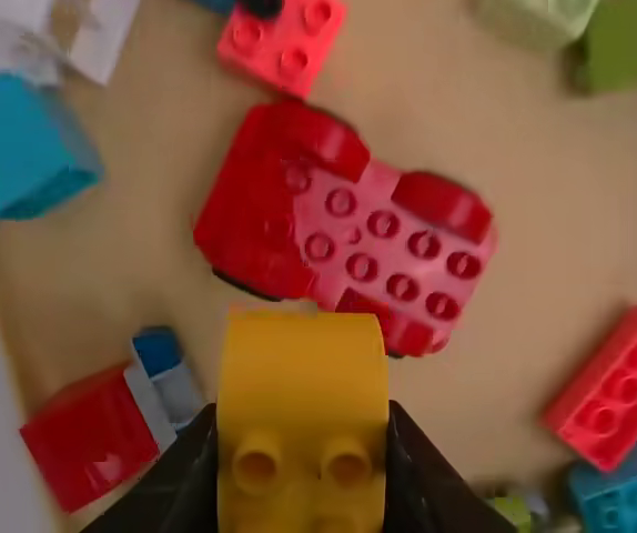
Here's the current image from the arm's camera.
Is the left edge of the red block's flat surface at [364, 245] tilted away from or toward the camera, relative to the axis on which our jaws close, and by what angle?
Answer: 5 degrees toward the camera
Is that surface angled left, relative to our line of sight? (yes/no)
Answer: no
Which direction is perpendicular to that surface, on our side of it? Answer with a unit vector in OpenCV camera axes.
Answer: x=0.15, y=0.15, z=-0.98
